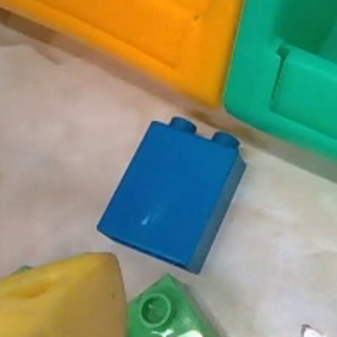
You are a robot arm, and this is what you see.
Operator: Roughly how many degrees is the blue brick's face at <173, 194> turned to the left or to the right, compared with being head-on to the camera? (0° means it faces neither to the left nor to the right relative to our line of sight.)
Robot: Left by 16°
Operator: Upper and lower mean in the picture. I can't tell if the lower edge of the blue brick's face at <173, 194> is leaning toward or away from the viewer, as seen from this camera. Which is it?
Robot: Toward
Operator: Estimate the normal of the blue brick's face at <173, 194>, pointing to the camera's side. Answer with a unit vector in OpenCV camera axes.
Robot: [-0.26, -0.32, -0.91]
